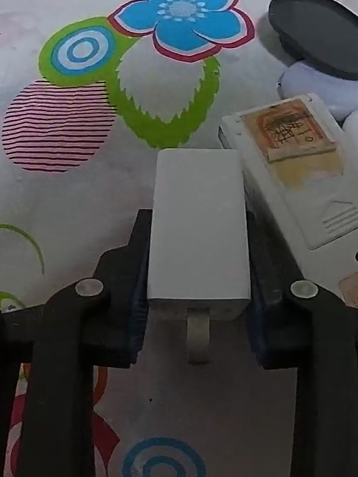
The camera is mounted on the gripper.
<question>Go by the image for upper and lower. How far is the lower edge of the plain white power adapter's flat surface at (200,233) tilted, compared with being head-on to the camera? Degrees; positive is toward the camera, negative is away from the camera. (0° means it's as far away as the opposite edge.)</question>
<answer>25</answer>
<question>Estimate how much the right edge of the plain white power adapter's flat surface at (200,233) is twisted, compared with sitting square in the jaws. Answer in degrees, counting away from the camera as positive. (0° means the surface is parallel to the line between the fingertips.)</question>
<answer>-1</answer>
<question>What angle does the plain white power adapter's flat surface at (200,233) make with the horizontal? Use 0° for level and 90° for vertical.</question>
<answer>4 deg</answer>
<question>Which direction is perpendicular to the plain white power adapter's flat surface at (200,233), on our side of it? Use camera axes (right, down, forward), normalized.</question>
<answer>x=-0.03, y=-0.40, z=-0.91</answer>
